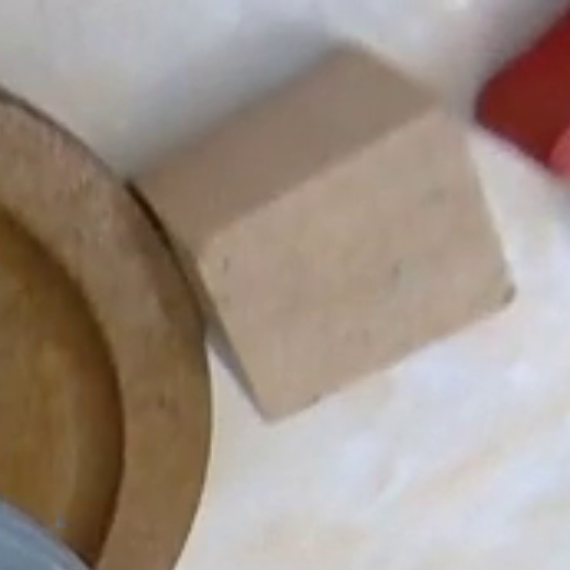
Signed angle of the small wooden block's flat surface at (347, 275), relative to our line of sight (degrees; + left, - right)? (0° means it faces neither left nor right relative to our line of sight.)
-23

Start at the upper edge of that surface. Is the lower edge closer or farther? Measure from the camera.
farther

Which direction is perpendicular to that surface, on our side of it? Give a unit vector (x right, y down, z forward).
x=0.35, y=0.32, z=-0.88

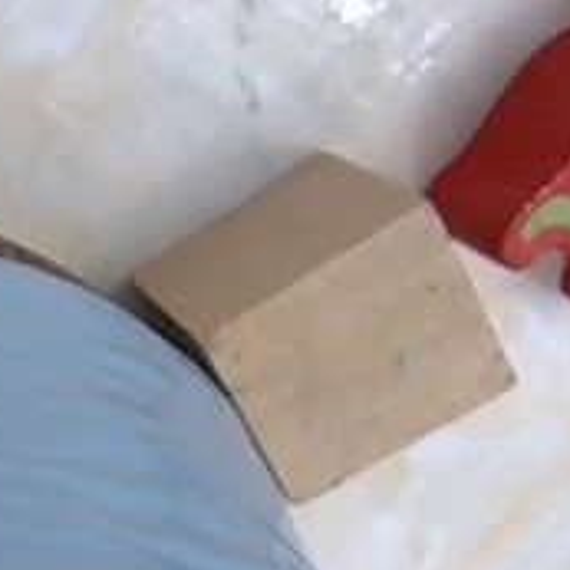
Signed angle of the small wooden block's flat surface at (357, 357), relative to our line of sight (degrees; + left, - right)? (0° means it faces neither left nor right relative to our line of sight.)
-24

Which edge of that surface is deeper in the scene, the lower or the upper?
the lower edge

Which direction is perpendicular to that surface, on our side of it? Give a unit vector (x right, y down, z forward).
x=0.36, y=0.21, z=-0.91

